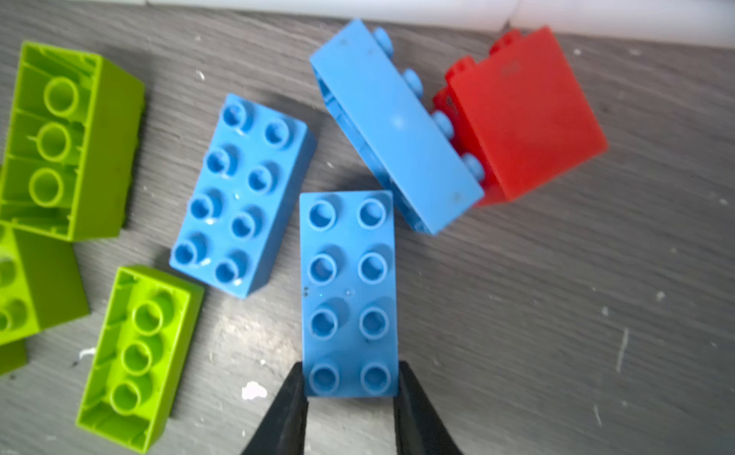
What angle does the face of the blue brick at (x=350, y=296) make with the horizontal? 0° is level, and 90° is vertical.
5°
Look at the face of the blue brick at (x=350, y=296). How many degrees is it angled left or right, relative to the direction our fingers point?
3° left
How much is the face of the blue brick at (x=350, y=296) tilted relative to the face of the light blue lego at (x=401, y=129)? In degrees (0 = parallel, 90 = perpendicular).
5°
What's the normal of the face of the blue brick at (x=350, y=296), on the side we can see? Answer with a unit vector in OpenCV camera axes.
x=0.03, y=-0.06, z=-1.00
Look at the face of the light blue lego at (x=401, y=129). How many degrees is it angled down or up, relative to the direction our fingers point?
26° up
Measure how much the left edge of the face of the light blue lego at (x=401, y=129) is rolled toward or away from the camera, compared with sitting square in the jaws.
4° away
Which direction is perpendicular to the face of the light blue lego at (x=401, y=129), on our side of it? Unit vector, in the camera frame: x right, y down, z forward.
x=-0.01, y=0.02, z=-1.00
